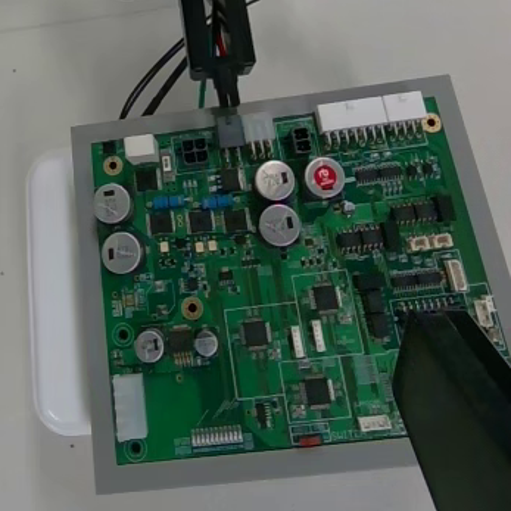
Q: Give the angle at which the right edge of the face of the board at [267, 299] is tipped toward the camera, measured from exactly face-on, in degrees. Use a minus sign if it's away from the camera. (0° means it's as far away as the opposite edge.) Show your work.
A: Normal (right, down, forward): (0.05, -0.02, -1.00)
Result: -4
